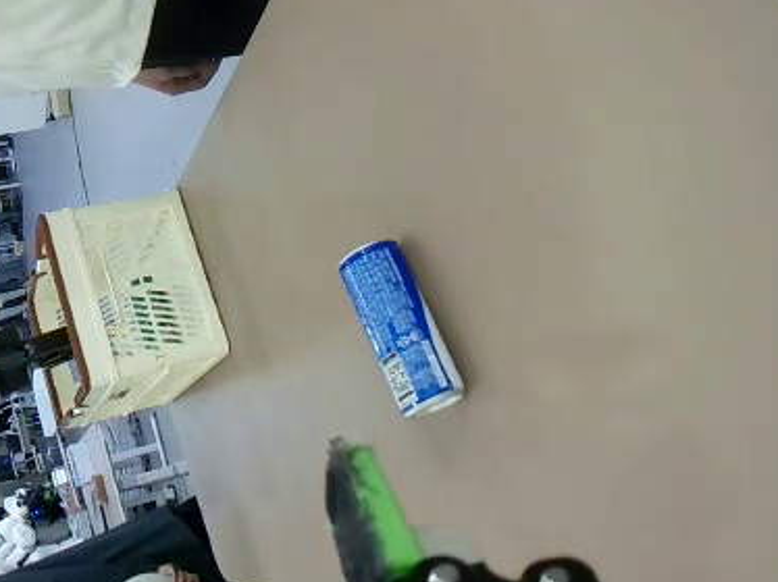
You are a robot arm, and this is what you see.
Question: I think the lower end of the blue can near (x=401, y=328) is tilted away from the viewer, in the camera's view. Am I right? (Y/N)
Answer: N

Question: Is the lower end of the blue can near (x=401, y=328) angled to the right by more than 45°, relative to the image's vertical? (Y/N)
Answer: N

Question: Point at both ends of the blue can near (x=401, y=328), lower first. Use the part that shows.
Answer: (x=437, y=410) and (x=363, y=247)

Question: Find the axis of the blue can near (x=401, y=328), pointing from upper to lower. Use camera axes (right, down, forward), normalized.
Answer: [0.41, 0.86, -0.29]

